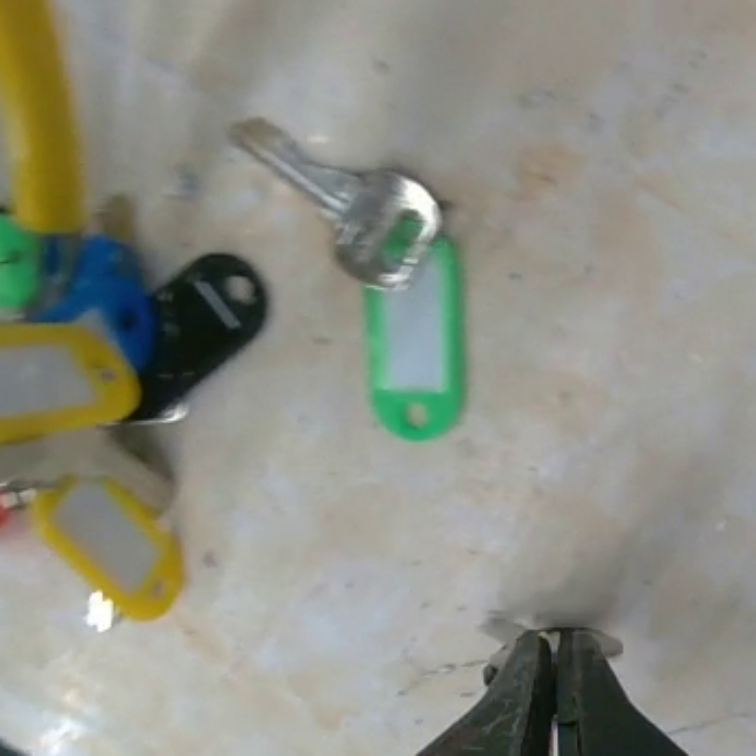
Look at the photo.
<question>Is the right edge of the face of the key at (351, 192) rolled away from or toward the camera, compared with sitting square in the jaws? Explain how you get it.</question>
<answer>Normal (right, down, forward): (-0.42, -0.03, -0.91)
Line between the fingertips: (0.98, -0.01, -0.22)
Result: Toward the camera</answer>
